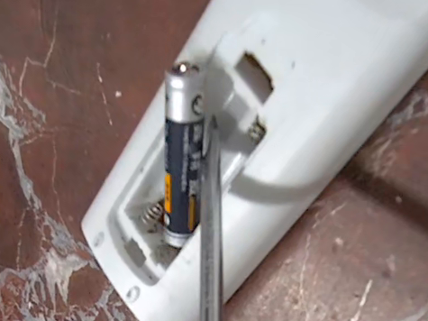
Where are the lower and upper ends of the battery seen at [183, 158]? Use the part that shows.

[181, 247] and [186, 61]

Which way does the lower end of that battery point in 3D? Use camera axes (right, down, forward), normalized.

x=-0.05, y=0.96, z=0.29

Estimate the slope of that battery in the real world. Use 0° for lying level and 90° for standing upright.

13 deg

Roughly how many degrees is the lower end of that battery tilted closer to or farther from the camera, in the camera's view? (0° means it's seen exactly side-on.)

17 deg farther from the camera

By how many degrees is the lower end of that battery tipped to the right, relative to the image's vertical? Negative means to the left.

-1

